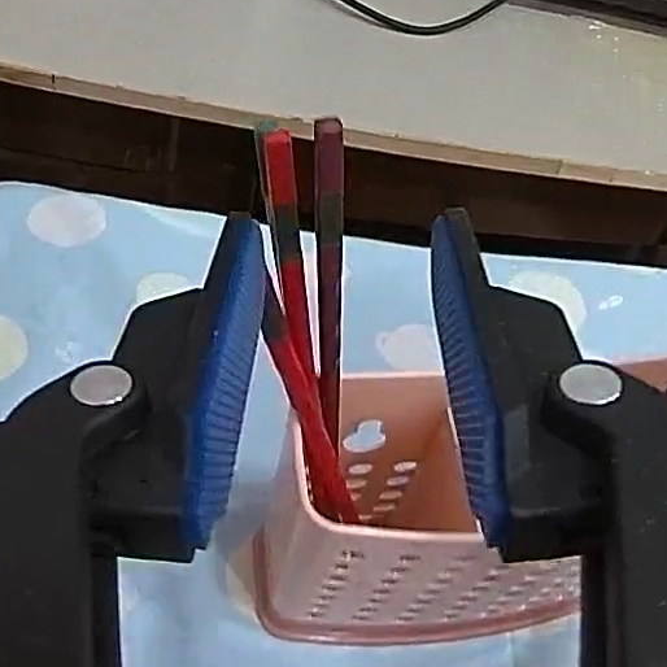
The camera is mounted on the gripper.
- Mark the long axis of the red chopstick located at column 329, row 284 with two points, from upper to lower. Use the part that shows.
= column 328, row 118 and column 330, row 448
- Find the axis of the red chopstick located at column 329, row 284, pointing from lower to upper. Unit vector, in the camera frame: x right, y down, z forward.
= (0.00, -0.73, -0.68)
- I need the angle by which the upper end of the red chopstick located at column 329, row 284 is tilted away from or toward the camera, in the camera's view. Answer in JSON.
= {"direction": "toward", "degrees": 42}
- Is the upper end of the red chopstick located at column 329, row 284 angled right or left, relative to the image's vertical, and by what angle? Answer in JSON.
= {"direction": "none", "degrees": 0}
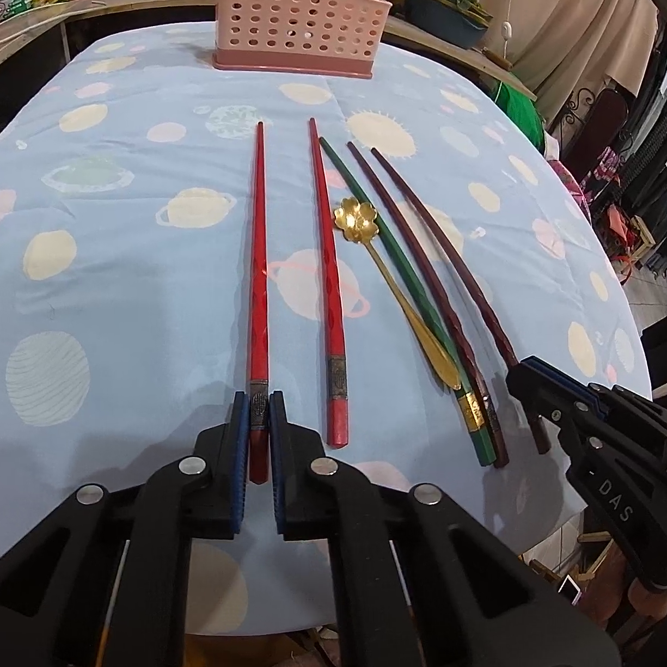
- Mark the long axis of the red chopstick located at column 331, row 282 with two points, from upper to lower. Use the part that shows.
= column 311, row 118 and column 338, row 447
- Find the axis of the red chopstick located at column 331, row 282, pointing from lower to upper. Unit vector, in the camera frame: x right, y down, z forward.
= (-0.06, -0.91, 0.41)
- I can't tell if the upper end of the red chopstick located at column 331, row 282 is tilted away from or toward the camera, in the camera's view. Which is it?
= away
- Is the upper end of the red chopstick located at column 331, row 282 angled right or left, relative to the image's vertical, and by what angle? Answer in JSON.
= {"direction": "left", "degrees": 5}
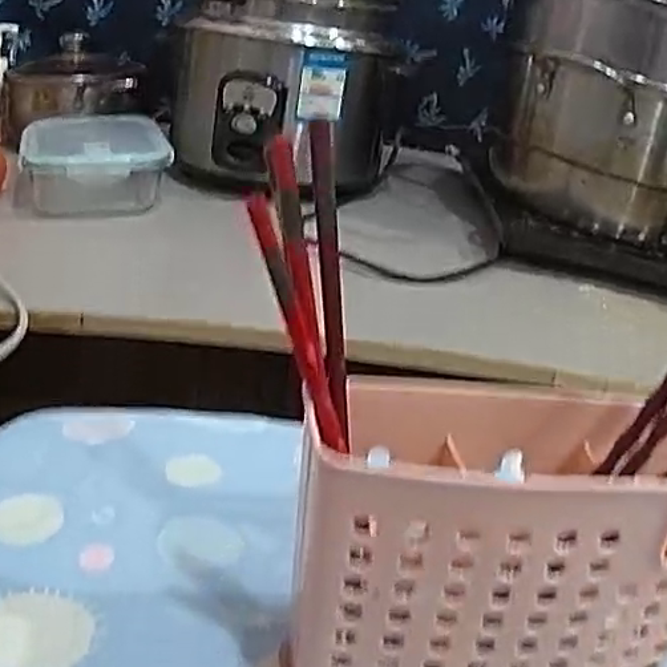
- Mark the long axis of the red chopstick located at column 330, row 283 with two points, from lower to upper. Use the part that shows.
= column 340, row 448 and column 319, row 118
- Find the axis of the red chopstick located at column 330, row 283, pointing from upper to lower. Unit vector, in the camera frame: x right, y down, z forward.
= (0.06, 0.97, 0.23)
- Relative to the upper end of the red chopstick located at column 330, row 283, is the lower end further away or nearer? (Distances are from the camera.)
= further away
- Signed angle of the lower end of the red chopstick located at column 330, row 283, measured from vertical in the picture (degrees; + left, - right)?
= -4
